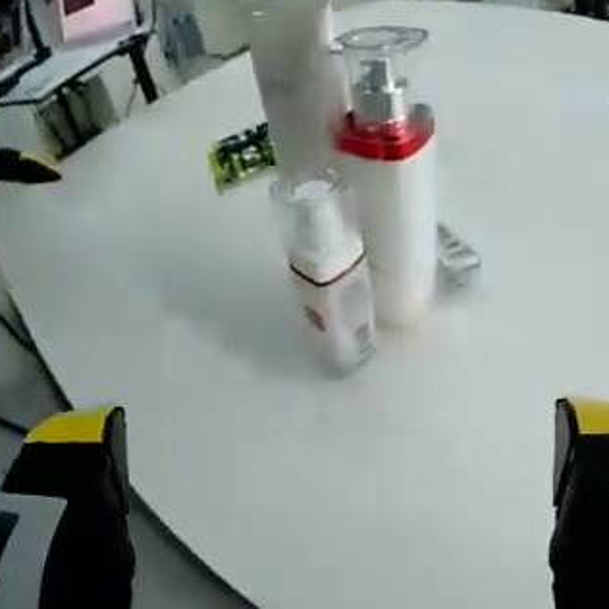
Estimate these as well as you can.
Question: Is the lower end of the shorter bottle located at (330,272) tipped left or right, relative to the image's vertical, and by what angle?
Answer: Right by 13 degrees.

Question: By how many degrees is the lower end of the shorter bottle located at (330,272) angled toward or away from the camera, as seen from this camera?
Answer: Away from the camera by 44 degrees.

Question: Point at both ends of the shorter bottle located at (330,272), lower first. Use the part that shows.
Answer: (352,371) and (308,173)

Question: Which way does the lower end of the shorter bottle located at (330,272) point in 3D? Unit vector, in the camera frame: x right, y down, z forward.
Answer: [0.21, 0.69, 0.70]

